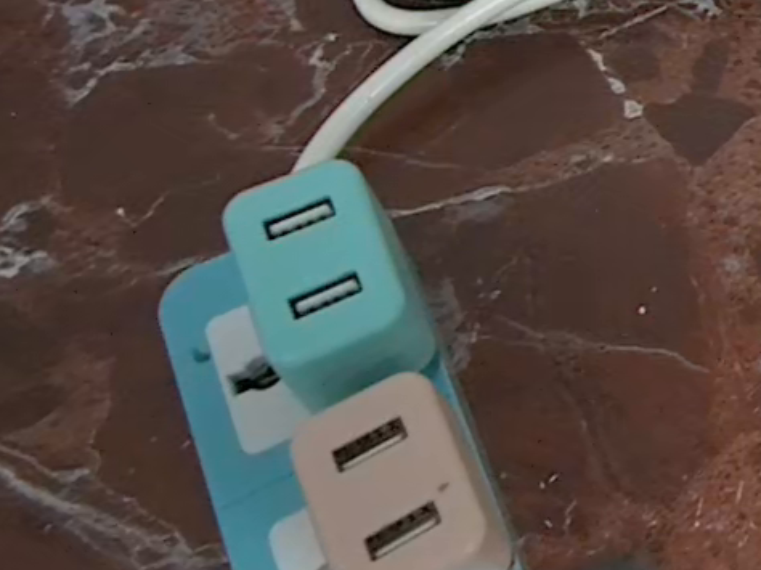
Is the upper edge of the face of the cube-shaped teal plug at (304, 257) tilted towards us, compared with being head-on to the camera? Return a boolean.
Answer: false
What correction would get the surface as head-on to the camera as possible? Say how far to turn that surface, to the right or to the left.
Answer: turn it right by 17 degrees
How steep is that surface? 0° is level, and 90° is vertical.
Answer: 2 degrees
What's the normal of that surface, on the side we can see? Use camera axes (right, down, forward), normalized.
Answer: (-0.23, -0.32, -0.92)
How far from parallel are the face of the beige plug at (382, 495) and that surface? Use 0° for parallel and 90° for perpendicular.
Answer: 0 degrees
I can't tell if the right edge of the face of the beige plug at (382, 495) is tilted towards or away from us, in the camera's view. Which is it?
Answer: towards
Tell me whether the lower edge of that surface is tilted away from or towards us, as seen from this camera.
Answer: towards
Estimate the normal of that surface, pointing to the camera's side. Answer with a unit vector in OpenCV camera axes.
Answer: (-0.23, -0.32, -0.92)
